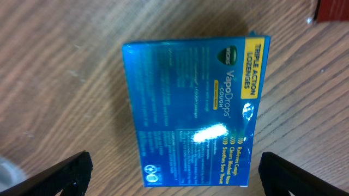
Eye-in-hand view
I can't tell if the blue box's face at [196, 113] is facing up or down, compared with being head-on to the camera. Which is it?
down

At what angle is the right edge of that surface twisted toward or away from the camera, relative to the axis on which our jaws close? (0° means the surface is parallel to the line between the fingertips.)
2° toward

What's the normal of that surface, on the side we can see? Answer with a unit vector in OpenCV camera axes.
(-0.04, 0.39, -0.92)

